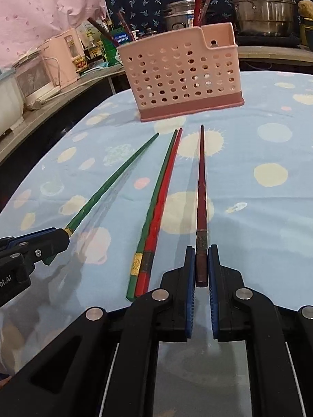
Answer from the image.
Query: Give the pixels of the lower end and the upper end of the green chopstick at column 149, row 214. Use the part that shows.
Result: column 127, row 300 and column 176, row 130
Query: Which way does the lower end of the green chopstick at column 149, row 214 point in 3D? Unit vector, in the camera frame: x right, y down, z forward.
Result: (-0.21, 0.76, -0.62)
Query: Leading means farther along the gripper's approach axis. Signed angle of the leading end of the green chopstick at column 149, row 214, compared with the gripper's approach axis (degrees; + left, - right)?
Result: -5
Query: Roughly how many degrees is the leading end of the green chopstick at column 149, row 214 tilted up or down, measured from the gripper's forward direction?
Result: 33 degrees up.
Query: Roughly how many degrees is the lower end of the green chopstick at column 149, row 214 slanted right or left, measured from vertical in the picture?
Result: 16 degrees left.
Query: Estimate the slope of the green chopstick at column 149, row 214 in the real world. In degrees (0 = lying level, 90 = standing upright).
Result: 1 degree.
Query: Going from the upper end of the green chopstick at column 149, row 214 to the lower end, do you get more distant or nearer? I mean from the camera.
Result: Nearer.
